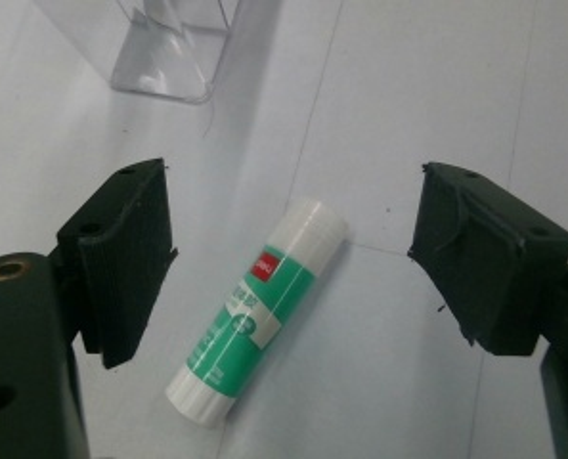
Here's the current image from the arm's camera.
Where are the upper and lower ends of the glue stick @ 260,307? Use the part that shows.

328,207 and 185,417

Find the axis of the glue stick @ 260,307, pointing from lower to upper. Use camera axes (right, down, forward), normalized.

(0.56, -0.81, 0.16)

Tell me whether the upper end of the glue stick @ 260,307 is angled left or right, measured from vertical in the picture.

right

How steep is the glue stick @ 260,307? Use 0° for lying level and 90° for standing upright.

0°

